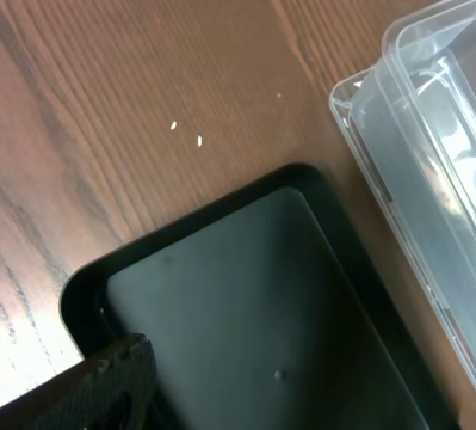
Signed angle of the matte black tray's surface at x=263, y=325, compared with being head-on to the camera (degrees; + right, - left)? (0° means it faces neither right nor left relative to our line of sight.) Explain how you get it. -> Normal (right, down, forward): [0.10, -0.12, -0.99]
Result: 10
